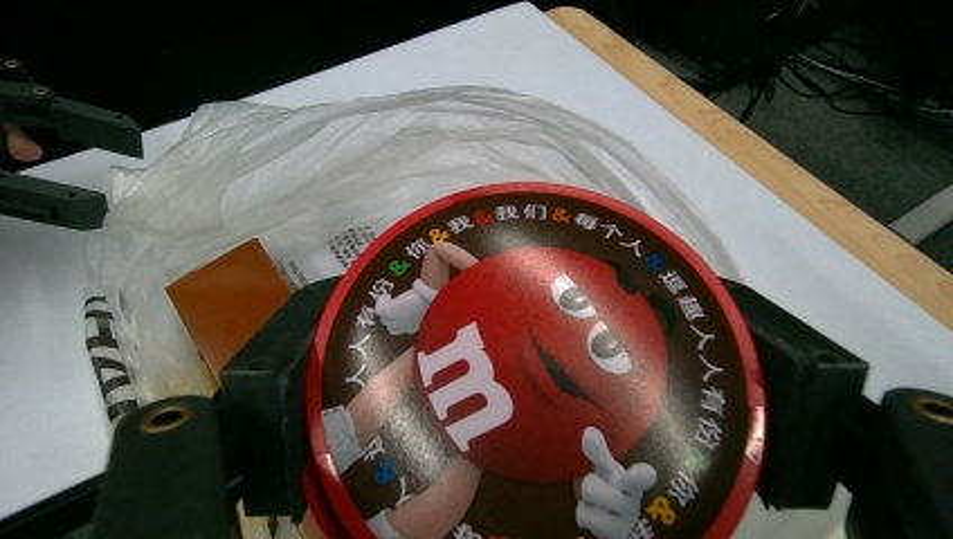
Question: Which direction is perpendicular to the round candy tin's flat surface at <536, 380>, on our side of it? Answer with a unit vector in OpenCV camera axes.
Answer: (-0.04, -0.39, -0.92)

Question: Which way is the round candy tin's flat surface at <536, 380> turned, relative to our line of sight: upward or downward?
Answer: up

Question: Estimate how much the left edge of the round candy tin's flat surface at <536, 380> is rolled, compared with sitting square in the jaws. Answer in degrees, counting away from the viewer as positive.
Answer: 3

